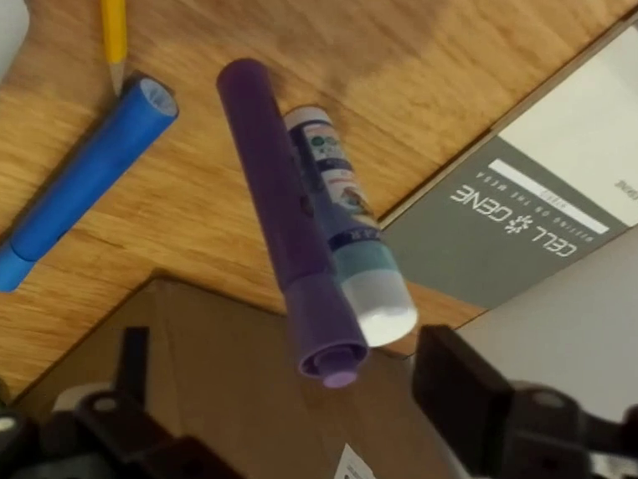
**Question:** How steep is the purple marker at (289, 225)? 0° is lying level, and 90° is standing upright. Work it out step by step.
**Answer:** Ends: upper (234, 61); lower (343, 385)
Axis, lower to upper (right, down, forward): [-0.28, -0.79, 0.55]
Up: [0.26, 0.76, -0.60]
Result: 86°

